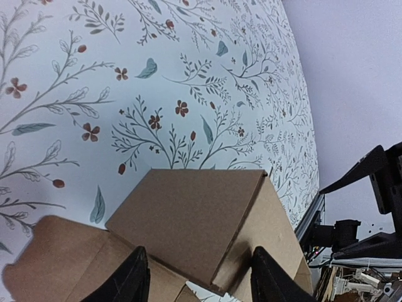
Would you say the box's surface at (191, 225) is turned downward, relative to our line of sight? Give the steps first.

Normal (right, down, forward): [-0.48, -0.72, -0.50]
Result: No.

